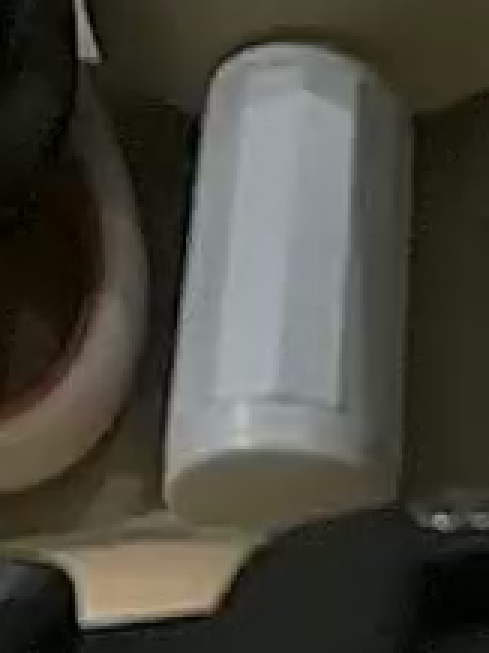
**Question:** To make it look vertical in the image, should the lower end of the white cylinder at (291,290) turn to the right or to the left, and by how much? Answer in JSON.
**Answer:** {"turn": "right", "degrees": 3}

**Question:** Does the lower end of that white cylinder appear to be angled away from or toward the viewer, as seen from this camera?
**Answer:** Toward

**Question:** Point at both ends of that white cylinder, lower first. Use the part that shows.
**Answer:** (279,537) and (307,43)

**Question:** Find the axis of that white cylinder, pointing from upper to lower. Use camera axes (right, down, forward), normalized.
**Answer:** [-0.07, 0.83, -0.55]

